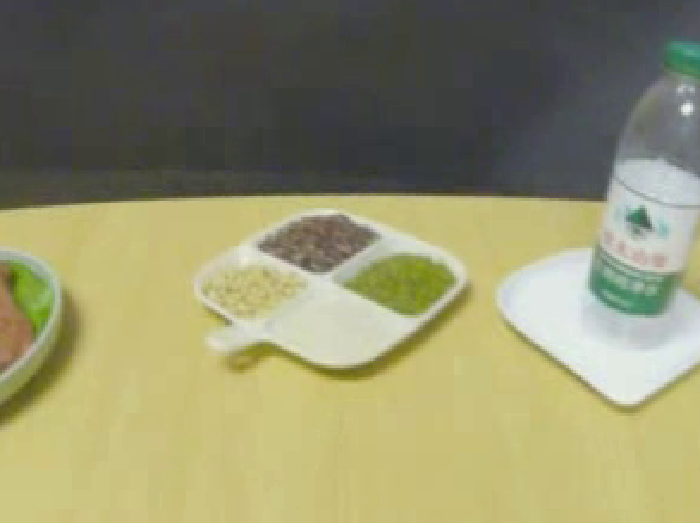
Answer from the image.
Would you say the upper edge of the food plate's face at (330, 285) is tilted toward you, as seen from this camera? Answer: No
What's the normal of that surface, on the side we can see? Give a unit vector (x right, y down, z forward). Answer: x=-0.02, y=-0.84, z=-0.55
